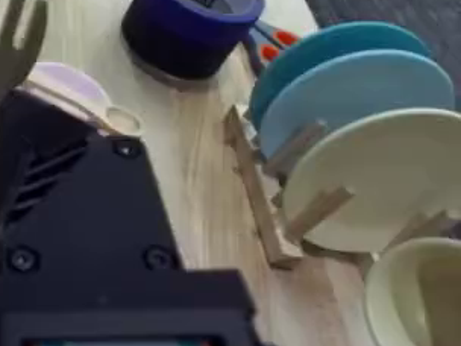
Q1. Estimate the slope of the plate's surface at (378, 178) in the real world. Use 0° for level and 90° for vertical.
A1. 80°.

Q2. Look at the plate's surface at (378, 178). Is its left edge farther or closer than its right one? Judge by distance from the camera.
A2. Closer.

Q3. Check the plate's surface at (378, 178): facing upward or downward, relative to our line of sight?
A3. Down.

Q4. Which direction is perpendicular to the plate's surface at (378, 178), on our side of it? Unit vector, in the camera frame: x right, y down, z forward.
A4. (0.25, 0.69, -0.68)

